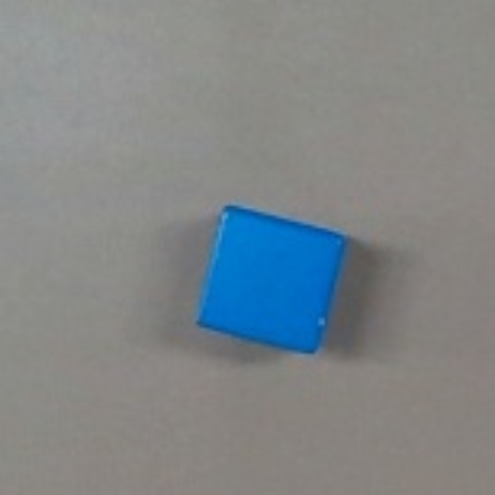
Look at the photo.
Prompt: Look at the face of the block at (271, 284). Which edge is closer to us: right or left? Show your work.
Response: Normal (right, down, forward): x=-0.31, y=-0.02, z=-0.95
Result: the right edge

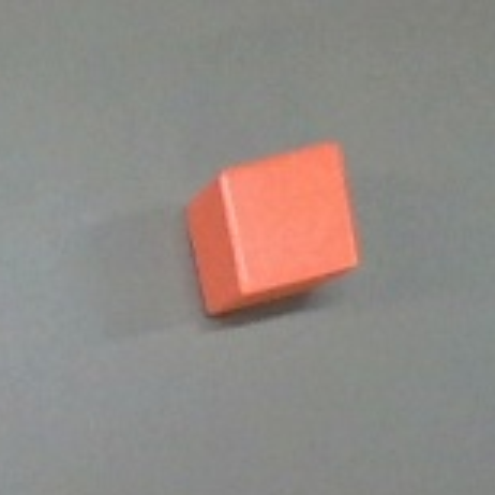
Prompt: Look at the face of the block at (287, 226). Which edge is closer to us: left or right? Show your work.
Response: Normal (right, down, forward): x=0.29, y=-0.19, z=-0.94
Result: the left edge

